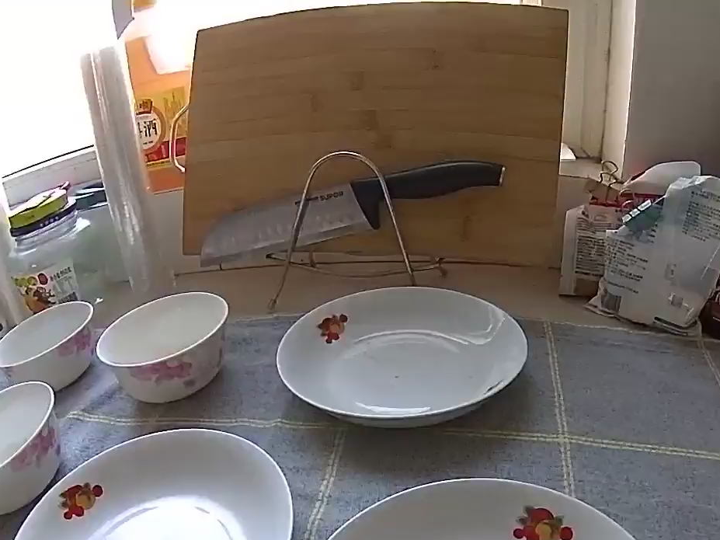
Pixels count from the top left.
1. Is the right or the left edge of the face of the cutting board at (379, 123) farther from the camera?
The left edge.
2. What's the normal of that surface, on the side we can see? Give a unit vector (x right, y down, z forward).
x=-0.29, y=0.03, z=-0.96
